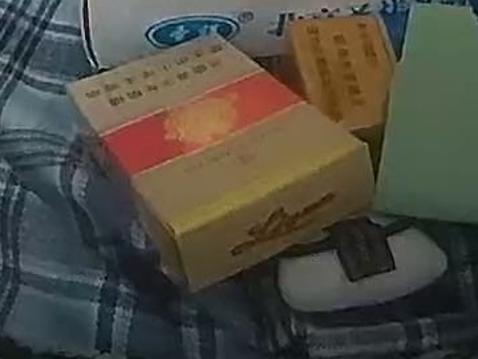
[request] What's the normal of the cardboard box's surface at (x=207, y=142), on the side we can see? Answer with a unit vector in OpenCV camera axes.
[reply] [-0.16, -0.73, -0.67]
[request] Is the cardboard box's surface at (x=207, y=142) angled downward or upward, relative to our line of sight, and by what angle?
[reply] 51° upward
